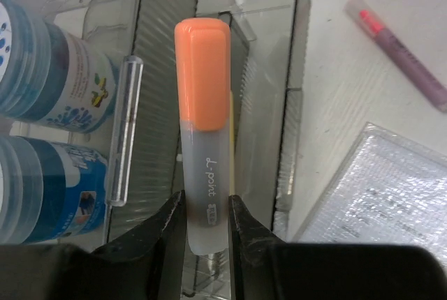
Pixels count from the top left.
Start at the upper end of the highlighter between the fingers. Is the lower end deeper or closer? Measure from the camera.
Deeper
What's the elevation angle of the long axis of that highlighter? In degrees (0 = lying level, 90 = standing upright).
24 degrees
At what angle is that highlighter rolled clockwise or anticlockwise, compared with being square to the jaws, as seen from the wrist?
0 degrees
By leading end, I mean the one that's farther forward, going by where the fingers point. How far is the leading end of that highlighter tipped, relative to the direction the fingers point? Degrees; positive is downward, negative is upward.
-62
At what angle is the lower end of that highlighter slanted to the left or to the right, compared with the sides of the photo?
Right by 1 degree
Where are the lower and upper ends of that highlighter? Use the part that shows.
(207,254) and (201,18)
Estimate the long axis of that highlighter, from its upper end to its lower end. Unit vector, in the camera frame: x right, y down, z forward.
x=0.00, y=0.95, z=0.32
